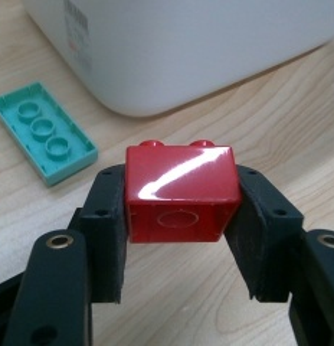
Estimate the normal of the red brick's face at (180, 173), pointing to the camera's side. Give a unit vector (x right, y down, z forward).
x=0.06, y=-0.52, z=-0.85
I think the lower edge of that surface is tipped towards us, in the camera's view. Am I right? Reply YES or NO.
YES
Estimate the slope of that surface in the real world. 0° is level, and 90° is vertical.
7°
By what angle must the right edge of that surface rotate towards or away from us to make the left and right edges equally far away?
turn it towards us by 7°
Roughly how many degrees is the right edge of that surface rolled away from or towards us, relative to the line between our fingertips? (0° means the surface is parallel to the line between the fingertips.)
0°
